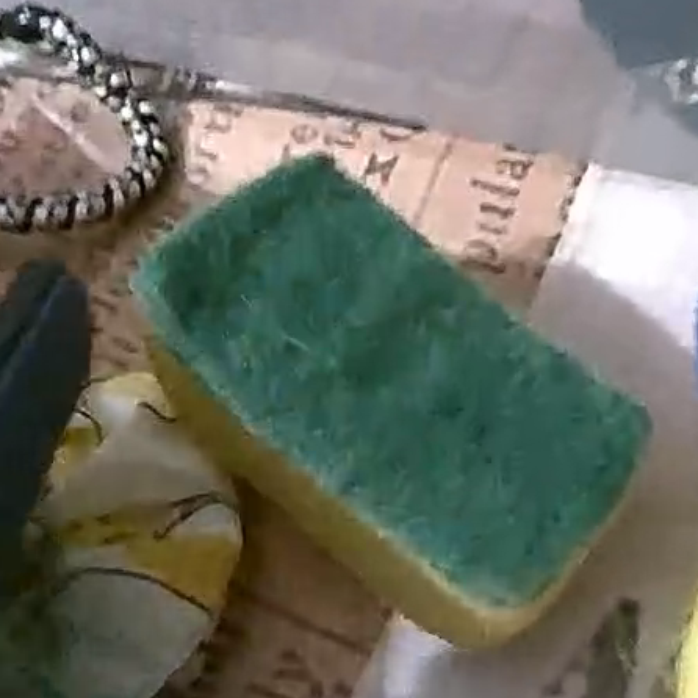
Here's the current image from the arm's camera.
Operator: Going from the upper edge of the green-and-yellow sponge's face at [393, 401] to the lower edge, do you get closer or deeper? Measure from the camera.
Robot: closer
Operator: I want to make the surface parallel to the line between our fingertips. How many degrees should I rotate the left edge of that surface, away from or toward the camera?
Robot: turn it away from the camera by 3°
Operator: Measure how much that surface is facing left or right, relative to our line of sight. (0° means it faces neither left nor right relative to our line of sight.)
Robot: right by 4°
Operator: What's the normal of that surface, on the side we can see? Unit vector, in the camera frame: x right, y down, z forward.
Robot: (0.02, -0.42, -0.91)
